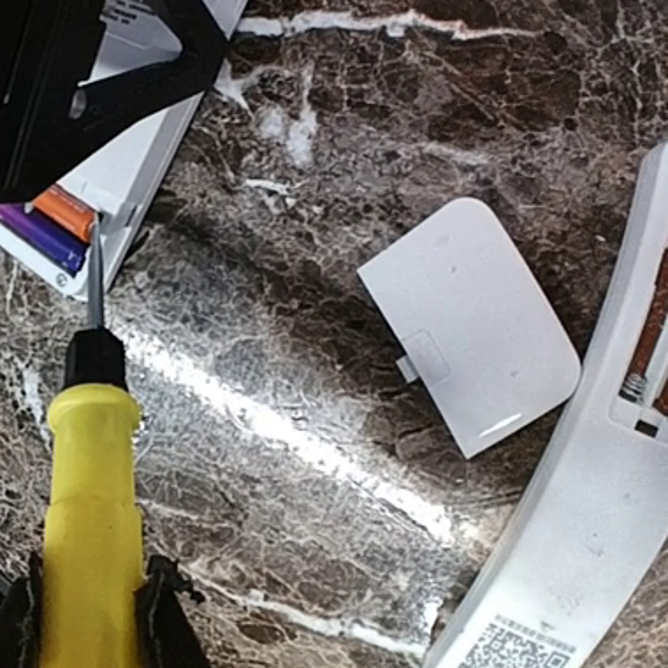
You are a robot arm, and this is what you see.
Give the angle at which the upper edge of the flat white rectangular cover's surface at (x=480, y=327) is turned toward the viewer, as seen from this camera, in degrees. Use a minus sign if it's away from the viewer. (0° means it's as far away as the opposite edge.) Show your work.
Normal (right, down, forward): (-0.20, 0.11, -0.97)
Result: 6
